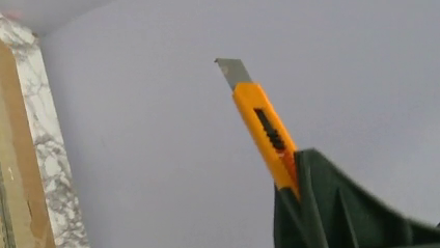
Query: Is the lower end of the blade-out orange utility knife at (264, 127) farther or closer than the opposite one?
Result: Closer.
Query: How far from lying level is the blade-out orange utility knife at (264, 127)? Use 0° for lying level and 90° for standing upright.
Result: 14 deg.
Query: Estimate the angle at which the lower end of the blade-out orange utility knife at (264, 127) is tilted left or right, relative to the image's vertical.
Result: Right by 26 deg.
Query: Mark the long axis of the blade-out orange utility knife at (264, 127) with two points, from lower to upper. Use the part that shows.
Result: (299, 199) and (227, 52)
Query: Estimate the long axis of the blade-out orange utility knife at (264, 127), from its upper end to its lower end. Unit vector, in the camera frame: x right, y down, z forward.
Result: x=0.40, y=0.81, z=-0.44
